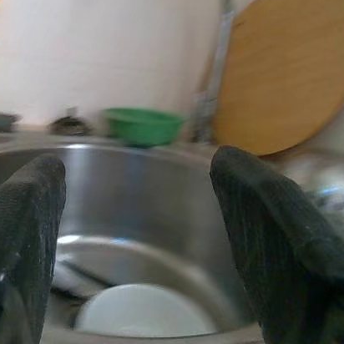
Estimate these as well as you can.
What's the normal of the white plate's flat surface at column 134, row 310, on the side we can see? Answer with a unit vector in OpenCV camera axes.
x=0.17, y=-0.81, z=-0.56
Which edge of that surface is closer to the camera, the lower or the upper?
The lower edge.
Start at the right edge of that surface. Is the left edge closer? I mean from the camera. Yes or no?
Yes.
